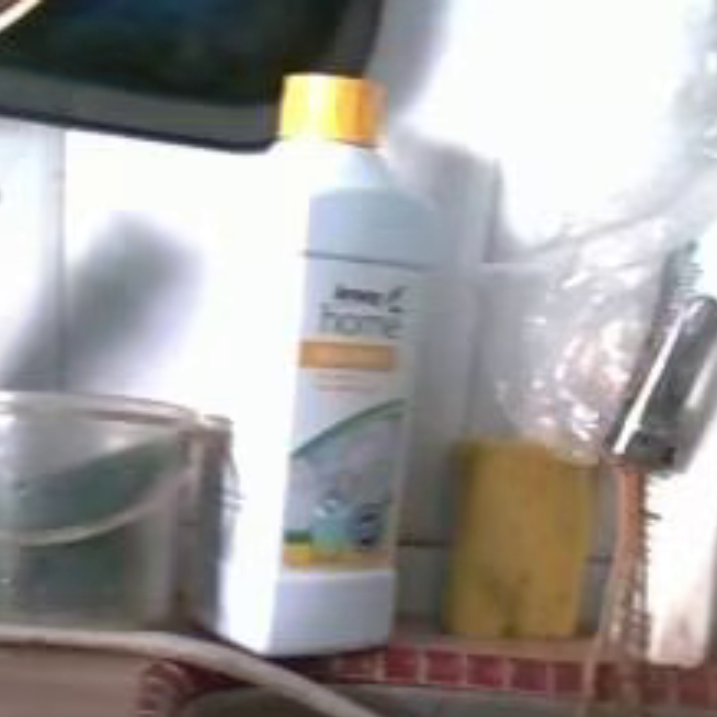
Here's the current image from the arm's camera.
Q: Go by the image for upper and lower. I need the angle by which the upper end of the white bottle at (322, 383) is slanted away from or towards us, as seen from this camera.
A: 3° towards
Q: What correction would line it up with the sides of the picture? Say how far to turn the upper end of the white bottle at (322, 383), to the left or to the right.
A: turn it 4° left
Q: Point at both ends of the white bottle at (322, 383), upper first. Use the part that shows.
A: (344, 78) and (302, 655)
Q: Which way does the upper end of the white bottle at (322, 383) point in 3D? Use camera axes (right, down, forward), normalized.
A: [0.08, -1.00, -0.03]
